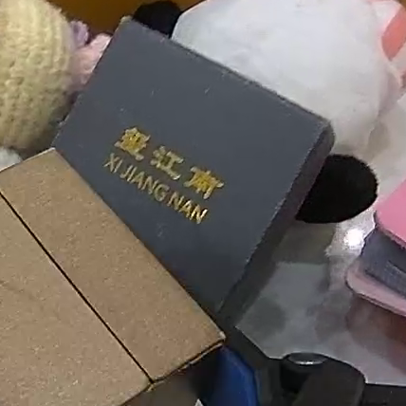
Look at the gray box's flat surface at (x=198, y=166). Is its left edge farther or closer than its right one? farther
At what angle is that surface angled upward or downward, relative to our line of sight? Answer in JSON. {"direction": "up", "degrees": 6}
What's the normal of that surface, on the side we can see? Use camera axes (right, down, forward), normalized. x=-0.17, y=-0.06, z=-0.98
